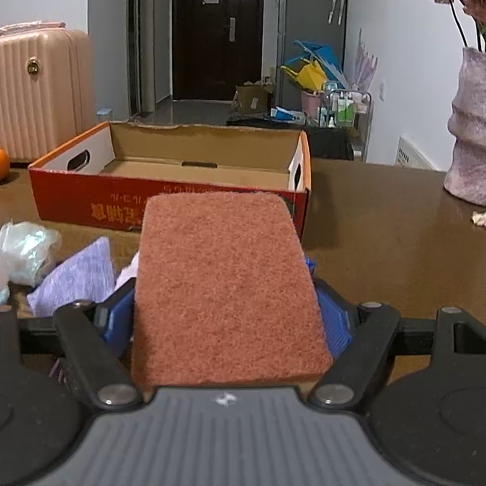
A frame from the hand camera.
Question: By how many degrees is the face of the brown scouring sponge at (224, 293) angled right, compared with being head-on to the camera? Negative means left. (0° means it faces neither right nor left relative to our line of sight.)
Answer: 3

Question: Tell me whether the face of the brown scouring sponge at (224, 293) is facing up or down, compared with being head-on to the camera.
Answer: up

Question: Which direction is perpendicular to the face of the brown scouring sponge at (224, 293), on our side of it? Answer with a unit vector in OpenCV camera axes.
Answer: (0.08, -0.70, -0.71)

